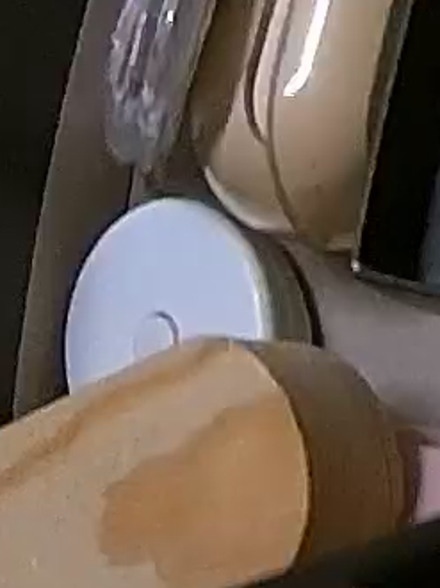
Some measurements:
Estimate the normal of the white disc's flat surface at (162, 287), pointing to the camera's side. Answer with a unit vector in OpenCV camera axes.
x=-0.57, y=-0.17, z=-0.81
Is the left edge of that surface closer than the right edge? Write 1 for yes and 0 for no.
0
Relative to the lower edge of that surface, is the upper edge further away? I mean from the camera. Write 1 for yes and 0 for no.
1
